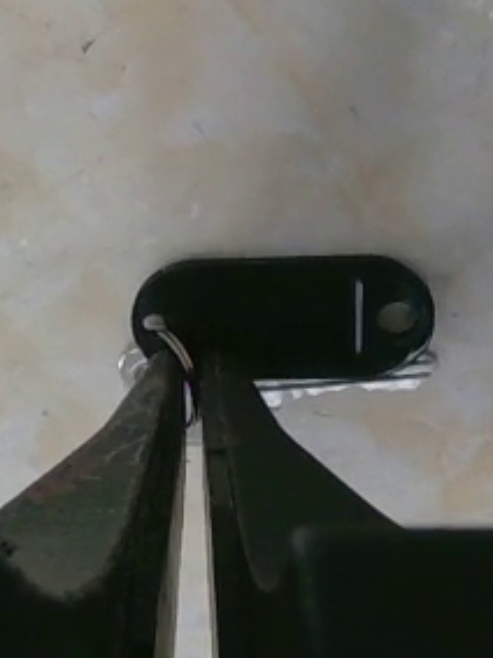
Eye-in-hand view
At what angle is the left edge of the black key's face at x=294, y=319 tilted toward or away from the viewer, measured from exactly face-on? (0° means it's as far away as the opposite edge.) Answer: away by 1°
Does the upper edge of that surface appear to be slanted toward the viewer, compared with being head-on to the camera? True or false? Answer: true
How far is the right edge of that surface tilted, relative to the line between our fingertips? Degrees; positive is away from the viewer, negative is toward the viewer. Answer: -6
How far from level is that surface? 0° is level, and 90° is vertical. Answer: 12°
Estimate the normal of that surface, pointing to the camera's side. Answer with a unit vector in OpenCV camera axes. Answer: [-0.06, 0.43, -0.90]
